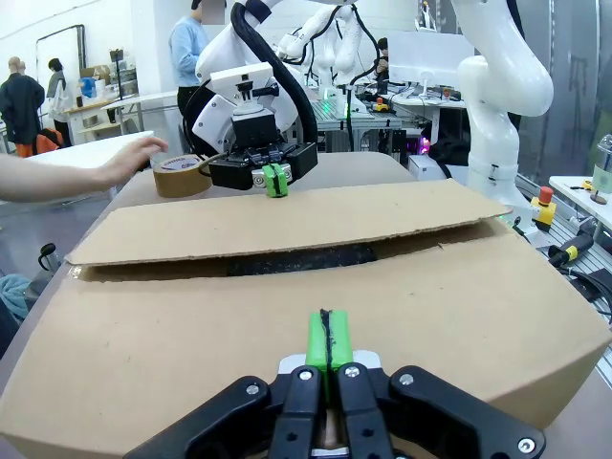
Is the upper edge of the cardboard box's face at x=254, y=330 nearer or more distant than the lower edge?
more distant
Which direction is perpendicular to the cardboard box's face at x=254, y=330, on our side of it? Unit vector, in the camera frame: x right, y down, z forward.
x=-0.02, y=-0.87, z=-0.50
